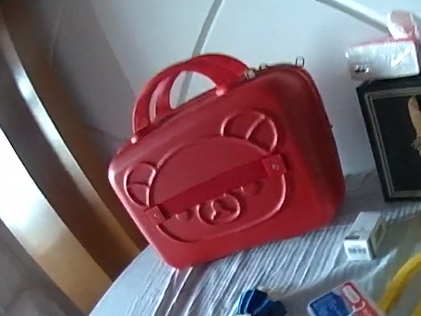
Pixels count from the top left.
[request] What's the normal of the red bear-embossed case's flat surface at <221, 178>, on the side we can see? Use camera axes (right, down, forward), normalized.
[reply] [-0.33, 0.38, -0.86]
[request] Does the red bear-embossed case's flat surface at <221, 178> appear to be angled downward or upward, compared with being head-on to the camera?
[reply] Down
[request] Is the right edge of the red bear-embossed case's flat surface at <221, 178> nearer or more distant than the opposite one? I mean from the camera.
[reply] Nearer
